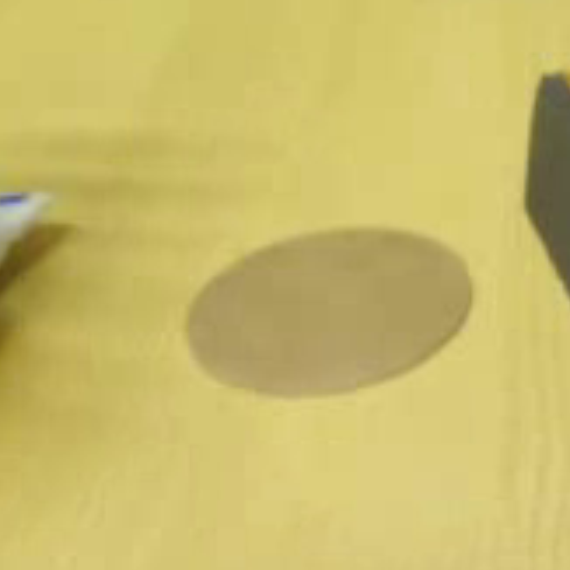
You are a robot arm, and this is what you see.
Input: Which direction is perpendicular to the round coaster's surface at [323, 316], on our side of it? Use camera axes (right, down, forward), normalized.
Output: [-0.27, -0.70, -0.66]
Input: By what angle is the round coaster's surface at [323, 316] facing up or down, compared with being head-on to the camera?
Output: Up by 44°.
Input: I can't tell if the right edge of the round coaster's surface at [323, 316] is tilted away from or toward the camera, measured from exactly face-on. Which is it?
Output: Toward.
